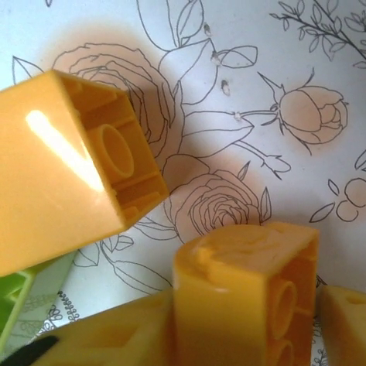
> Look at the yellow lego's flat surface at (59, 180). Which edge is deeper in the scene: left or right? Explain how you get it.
Normal (right, down, forward): (-0.21, 0.16, -0.96)
Result: the left edge
